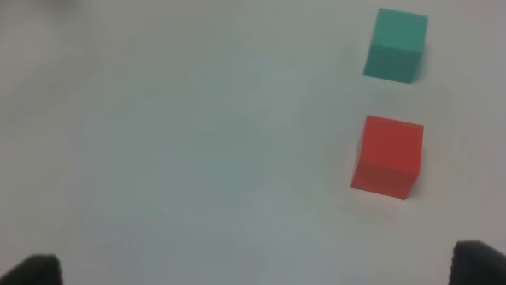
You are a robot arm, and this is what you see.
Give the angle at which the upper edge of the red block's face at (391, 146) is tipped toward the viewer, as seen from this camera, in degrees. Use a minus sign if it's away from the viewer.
-32
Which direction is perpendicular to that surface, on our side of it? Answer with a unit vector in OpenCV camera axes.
x=-0.03, y=-0.53, z=-0.84
